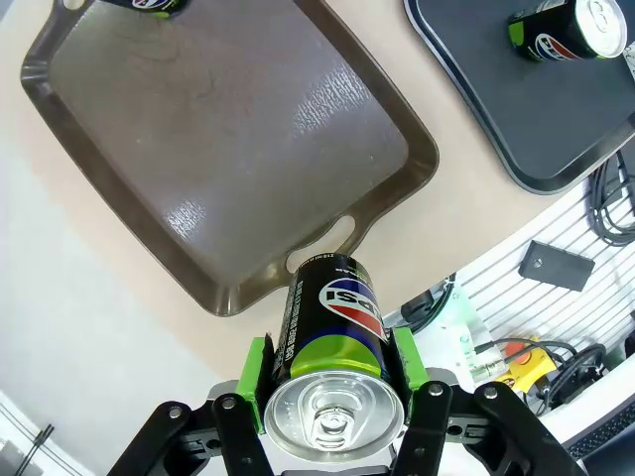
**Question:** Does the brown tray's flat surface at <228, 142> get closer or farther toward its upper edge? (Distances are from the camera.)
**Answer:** closer

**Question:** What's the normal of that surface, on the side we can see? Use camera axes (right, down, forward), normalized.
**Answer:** x=-0.07, y=0.40, z=-0.91

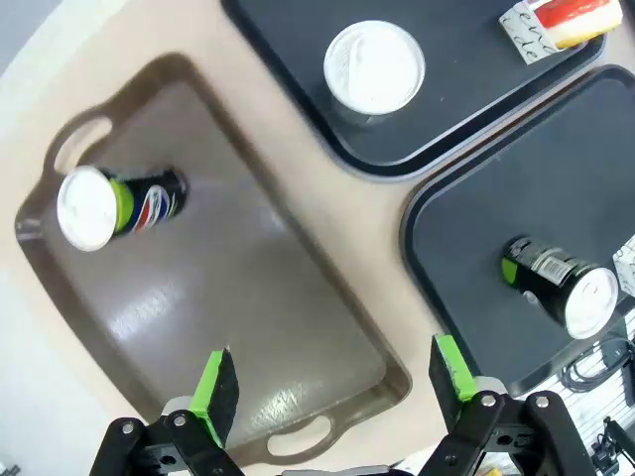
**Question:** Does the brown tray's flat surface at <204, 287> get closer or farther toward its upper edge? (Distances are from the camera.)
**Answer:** closer

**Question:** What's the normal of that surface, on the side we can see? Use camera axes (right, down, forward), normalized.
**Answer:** x=-0.05, y=0.22, z=-0.97

